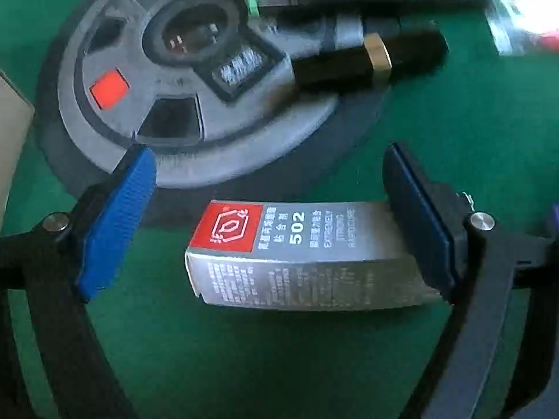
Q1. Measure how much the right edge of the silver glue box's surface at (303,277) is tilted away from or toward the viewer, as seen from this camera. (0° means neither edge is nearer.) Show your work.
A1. Normal (right, down, forward): x=-0.12, y=0.62, z=-0.77
Result: 6 deg toward the viewer

